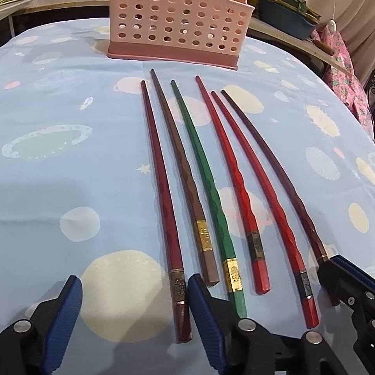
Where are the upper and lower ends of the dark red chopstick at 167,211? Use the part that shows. 142,80 and 184,342
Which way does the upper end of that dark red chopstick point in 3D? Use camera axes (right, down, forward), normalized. (-0.19, -0.81, 0.56)
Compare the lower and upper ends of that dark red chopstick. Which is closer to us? Lower.
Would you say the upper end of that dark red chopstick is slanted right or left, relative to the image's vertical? Left.
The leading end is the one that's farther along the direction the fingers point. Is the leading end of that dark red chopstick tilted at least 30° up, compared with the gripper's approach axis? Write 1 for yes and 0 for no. 1
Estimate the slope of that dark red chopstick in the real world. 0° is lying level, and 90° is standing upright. 0°.
